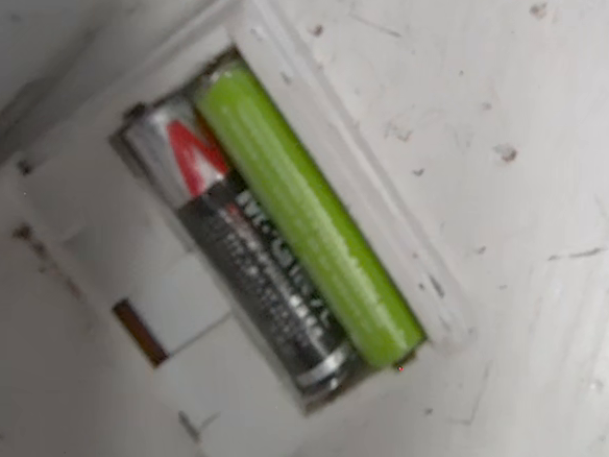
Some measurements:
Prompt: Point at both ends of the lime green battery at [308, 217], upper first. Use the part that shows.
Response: [208, 70] and [405, 359]

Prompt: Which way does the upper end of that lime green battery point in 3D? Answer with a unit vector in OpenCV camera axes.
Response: [-0.58, -0.80, -0.11]

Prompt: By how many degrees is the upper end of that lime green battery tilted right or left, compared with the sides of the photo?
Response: Left by 34°

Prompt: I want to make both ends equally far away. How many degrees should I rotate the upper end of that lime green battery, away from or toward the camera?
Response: Turn it away from the camera by 6°

